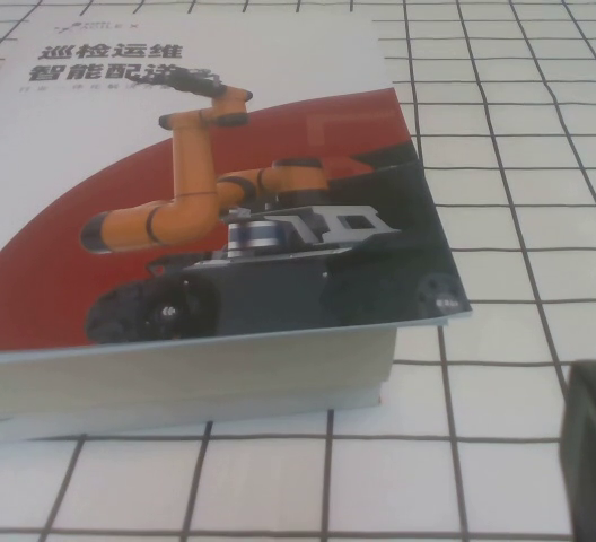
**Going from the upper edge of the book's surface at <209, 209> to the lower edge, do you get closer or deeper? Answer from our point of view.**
closer

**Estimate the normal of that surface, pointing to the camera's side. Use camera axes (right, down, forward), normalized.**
x=-0.05, y=-0.76, z=-0.65

